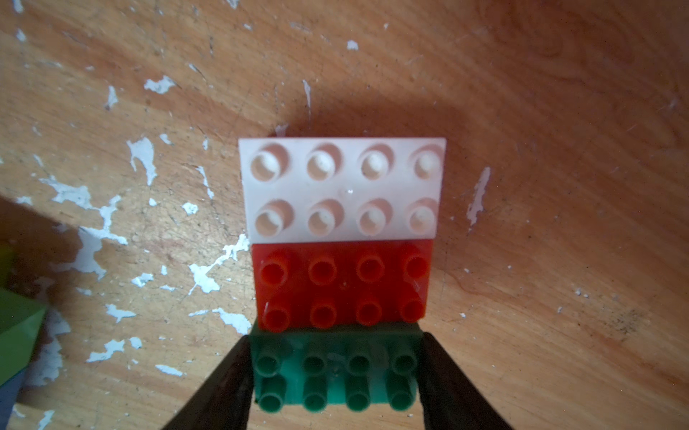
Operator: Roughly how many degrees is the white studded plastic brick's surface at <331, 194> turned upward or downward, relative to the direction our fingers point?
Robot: Up by 14 degrees.
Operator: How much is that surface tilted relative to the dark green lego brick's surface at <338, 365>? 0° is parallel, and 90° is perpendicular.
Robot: 2 degrees.
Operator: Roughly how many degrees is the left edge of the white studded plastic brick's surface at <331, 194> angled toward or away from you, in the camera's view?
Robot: Toward by 2 degrees.
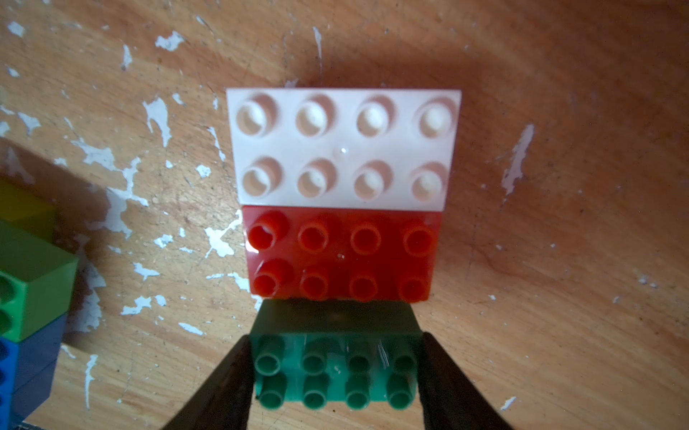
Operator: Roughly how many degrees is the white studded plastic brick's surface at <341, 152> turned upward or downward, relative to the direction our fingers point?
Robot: Up by 8 degrees.
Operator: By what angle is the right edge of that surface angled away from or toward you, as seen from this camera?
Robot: Toward by 3 degrees.
